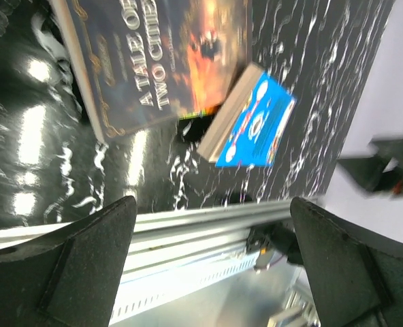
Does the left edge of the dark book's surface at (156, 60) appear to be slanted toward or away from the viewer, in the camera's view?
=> toward
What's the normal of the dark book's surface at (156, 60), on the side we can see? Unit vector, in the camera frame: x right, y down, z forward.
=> [0.66, 0.36, -0.66]
